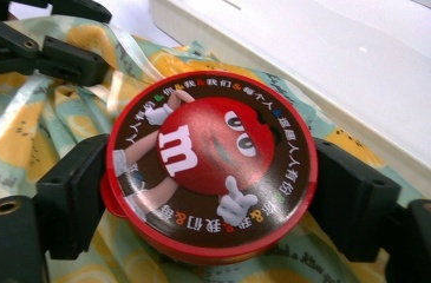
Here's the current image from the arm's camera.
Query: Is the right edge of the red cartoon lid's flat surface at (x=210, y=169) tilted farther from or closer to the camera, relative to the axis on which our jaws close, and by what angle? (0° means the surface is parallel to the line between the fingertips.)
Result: closer to the camera by 5°
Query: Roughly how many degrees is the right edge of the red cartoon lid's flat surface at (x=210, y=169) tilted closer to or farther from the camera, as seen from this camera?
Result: farther from the camera by 2°
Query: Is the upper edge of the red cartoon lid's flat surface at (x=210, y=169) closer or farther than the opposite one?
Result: farther
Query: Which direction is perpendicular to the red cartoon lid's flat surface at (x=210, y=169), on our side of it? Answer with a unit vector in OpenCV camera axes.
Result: (0.04, -0.46, -0.89)
